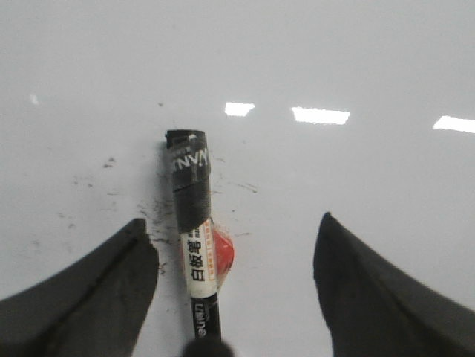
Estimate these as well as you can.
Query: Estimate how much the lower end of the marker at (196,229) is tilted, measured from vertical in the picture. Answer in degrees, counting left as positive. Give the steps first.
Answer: Ends: lower (208,340); upper (185,129)
Result: -6
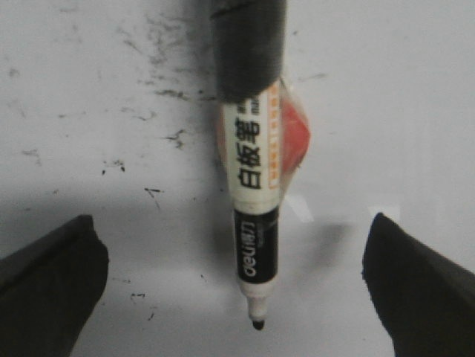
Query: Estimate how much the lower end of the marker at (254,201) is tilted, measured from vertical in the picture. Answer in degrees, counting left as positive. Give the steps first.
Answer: Ends: lower (258,329); upper (251,82)
Result: -2
